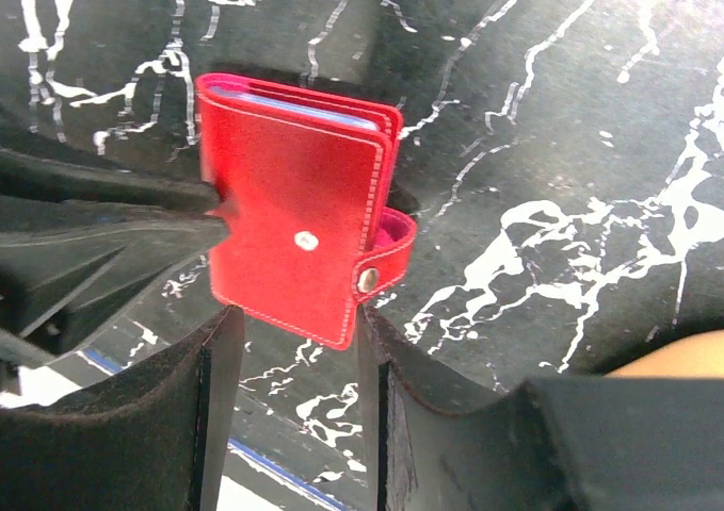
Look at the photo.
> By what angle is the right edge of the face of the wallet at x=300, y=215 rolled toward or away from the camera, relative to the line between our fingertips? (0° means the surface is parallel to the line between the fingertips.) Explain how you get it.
Normal (right, down, forward): (-0.32, 0.54, -0.78)
Line between the fingertips: (0.99, -0.01, 0.10)
Result: Toward the camera by 24°
